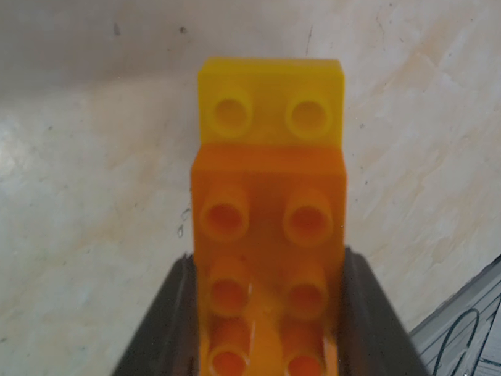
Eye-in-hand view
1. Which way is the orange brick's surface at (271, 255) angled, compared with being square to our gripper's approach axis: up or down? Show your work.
Normal (right, down, forward): x=-0.05, y=0.43, z=-0.90
Fingers: x=0.05, y=-0.72, z=0.69
Result: Up
